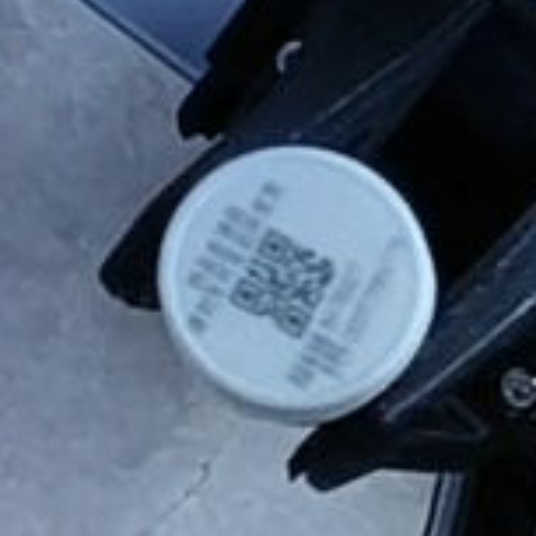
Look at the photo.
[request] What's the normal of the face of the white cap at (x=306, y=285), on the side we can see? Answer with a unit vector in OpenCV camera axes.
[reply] (0.09, -0.29, -0.95)
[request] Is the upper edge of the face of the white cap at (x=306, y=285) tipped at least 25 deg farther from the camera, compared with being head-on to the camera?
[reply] no
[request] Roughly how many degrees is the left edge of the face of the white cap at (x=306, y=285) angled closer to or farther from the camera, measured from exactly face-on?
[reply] closer by 7 deg
